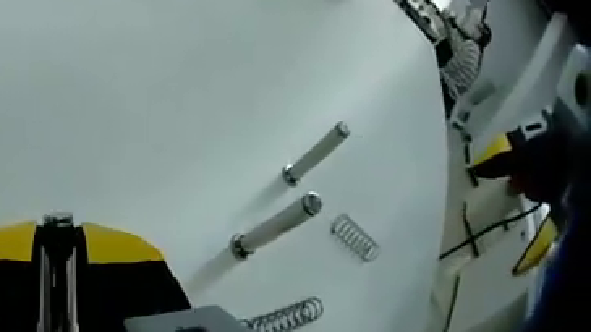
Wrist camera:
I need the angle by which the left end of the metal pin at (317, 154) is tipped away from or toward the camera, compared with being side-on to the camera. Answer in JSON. {"direction": "away", "degrees": 32}
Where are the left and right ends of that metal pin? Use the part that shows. (285, 180) and (347, 126)
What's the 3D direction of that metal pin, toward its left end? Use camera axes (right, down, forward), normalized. x=-0.66, y=0.49, z=0.57
